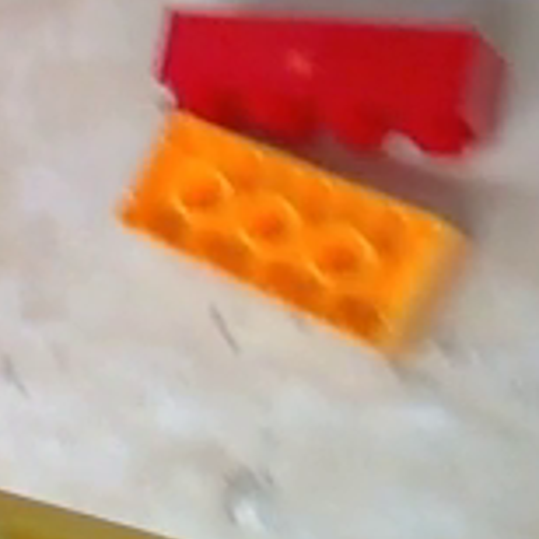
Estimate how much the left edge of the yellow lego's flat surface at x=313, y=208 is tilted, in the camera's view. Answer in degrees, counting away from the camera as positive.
19
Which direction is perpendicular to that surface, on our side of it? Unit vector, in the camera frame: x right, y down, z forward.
x=-0.34, y=-0.03, z=-0.94
